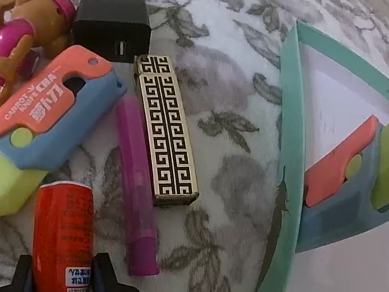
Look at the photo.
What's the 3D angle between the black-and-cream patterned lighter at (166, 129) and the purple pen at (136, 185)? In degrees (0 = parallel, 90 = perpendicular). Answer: 1°.
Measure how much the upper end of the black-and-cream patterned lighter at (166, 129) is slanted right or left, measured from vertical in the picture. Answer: Left by 11°.
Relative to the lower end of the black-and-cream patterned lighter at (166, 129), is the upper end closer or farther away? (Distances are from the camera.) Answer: Farther away.
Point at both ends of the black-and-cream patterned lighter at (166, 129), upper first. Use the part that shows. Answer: (149, 54) and (178, 205)
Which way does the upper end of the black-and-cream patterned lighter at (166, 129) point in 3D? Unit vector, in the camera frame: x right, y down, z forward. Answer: [-0.18, -0.90, 0.40]
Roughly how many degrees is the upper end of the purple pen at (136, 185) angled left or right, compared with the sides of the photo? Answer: Left by 5°.
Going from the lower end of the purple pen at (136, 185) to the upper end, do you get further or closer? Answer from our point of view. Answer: Further.
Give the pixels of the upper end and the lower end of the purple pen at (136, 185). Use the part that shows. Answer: (124, 95) and (142, 276)
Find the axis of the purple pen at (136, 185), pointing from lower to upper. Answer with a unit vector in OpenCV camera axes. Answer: [-0.18, -0.89, 0.42]
